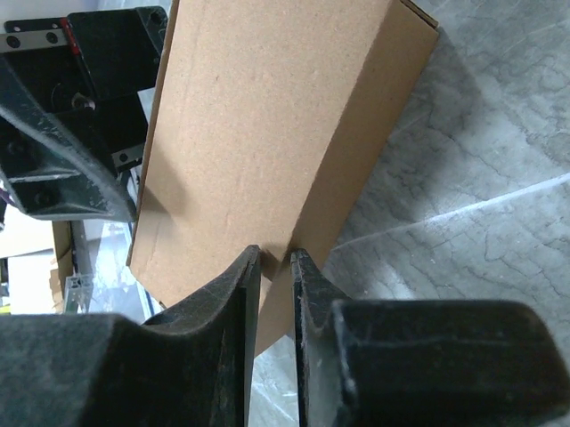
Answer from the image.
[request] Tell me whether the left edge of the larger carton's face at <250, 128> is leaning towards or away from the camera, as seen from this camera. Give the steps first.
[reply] Normal (right, down, forward): x=-0.57, y=0.22, z=-0.79
Result: Away
